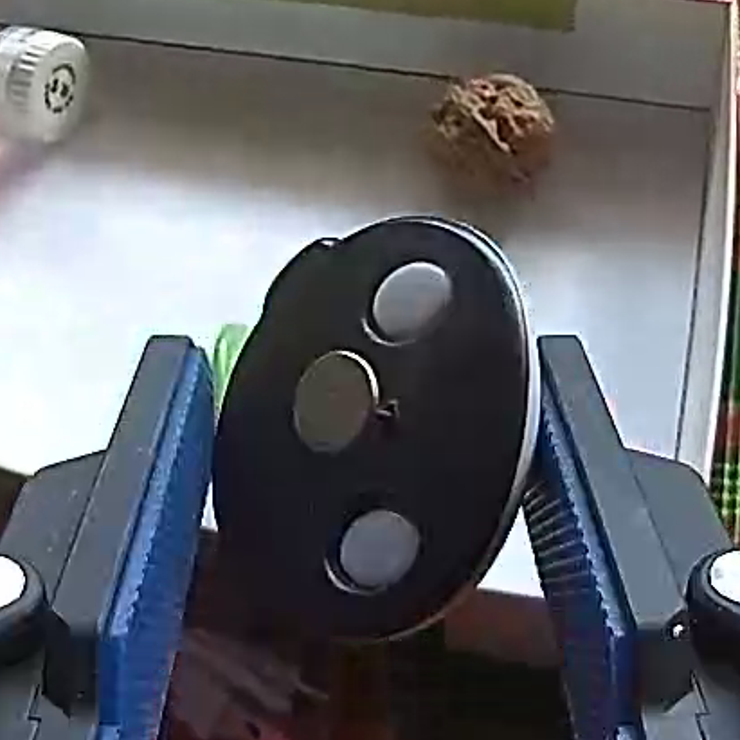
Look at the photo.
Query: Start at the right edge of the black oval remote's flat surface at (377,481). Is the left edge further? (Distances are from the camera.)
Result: Yep
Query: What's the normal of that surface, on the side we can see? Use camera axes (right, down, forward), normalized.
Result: [-0.48, -0.03, -0.88]
